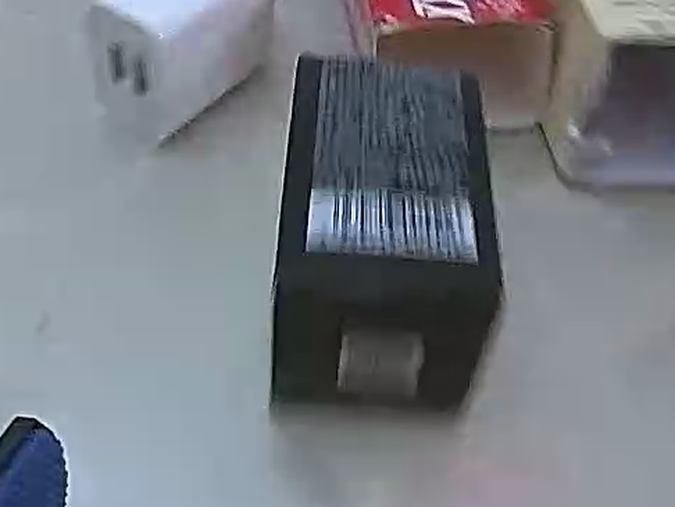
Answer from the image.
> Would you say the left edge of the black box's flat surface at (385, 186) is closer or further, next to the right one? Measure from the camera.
Closer
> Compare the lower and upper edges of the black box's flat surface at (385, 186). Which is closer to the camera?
Lower
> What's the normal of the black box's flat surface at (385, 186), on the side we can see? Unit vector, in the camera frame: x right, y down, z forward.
(0.08, -0.64, -0.77)
